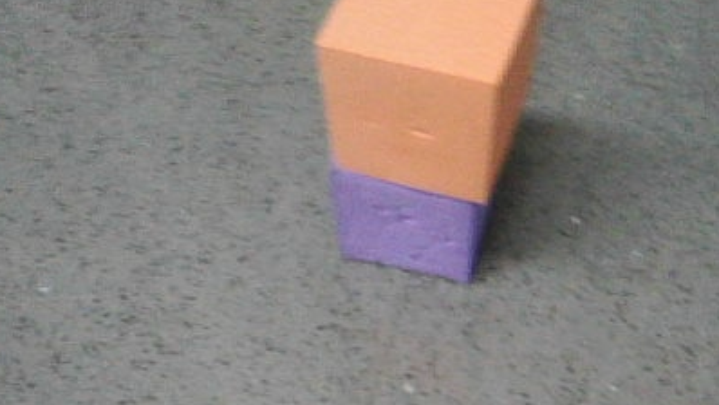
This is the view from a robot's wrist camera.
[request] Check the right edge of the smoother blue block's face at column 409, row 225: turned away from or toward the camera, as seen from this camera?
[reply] toward
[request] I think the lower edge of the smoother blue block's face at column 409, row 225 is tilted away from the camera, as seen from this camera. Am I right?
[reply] yes
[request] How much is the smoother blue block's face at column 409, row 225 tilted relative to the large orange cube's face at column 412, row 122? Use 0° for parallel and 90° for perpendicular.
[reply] 2°
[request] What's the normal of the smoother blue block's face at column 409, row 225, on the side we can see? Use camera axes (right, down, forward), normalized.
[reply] (-0.29, 0.77, -0.57)
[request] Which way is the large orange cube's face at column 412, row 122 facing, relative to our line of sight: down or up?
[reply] down
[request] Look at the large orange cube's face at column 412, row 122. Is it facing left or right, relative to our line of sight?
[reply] left
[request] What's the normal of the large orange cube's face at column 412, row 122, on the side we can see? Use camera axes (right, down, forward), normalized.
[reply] (-0.31, 0.78, -0.55)
